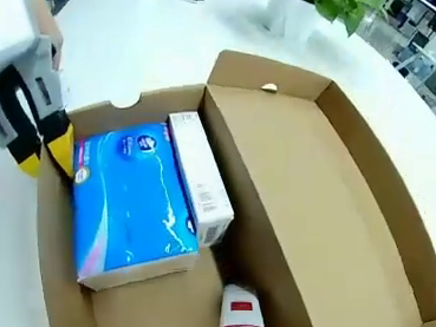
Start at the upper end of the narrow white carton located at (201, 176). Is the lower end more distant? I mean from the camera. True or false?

False.

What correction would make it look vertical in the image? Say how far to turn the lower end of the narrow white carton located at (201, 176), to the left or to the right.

Turn it to the left by 16°.

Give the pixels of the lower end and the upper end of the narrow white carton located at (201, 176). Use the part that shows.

(221, 243) and (182, 110)

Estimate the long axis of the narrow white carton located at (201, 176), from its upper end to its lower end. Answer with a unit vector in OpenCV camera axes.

[0.27, 0.80, -0.53]

